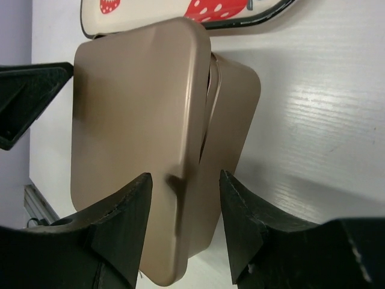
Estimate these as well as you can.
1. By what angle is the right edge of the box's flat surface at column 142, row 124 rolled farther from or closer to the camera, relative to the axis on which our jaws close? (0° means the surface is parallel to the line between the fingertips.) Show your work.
Normal (right, down, forward): (-0.69, 0.04, -0.72)
Line between the fingertips: (1.00, -0.01, -0.01)
Result: Closer by 43°
